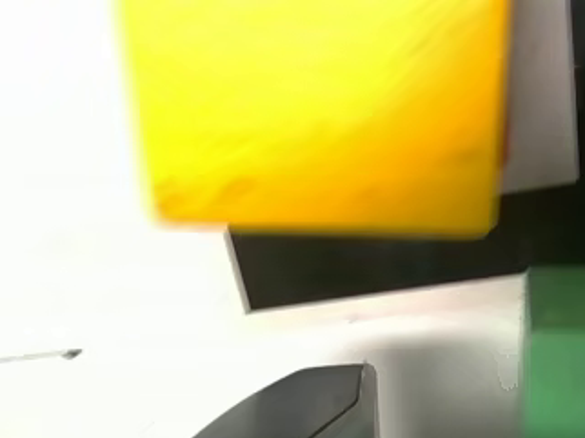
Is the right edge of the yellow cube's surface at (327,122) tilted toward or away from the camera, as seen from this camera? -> Toward the camera
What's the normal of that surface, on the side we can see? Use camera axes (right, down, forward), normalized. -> (-0.25, 0.23, -0.94)
